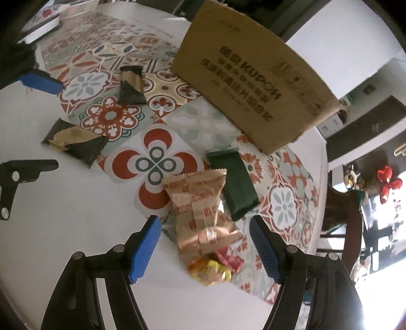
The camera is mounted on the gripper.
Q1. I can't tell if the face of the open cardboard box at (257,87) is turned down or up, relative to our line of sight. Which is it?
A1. down

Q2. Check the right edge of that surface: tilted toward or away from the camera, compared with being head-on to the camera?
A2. toward the camera

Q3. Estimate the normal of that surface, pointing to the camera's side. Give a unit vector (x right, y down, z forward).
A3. (-0.56, 0.61, -0.56)

